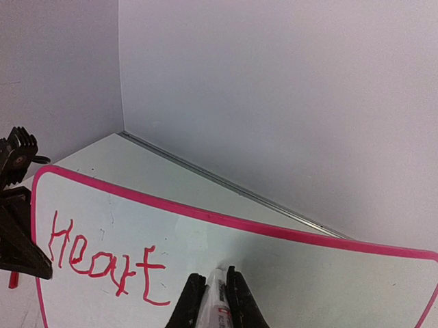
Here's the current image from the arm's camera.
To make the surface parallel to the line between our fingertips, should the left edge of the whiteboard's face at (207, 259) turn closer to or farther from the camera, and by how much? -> Turn it closer to the camera by 10°.
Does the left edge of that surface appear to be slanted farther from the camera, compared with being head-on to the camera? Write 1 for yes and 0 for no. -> 1
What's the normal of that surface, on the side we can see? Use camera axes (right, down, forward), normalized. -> x=-0.15, y=0.03, z=-0.99
